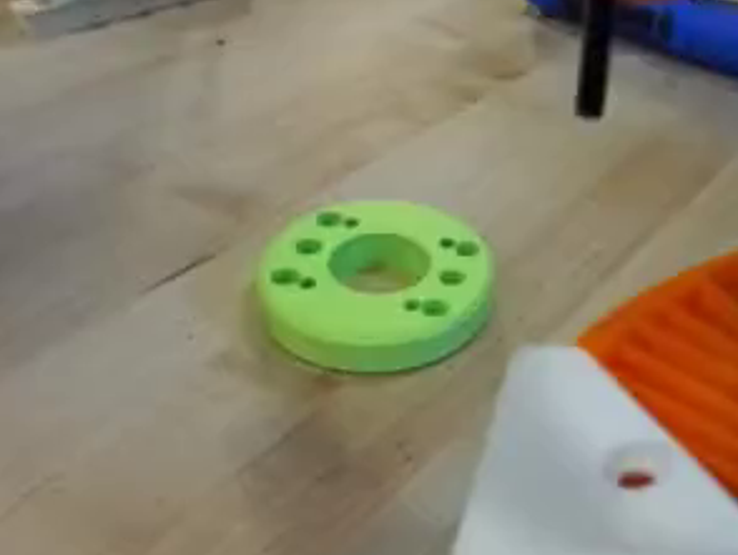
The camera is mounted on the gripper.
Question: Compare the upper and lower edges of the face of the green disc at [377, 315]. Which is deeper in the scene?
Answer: upper

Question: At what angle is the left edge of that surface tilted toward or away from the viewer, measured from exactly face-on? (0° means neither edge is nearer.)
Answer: away by 2 degrees

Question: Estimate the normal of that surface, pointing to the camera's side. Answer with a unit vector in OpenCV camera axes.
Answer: [-0.02, -0.74, -0.67]

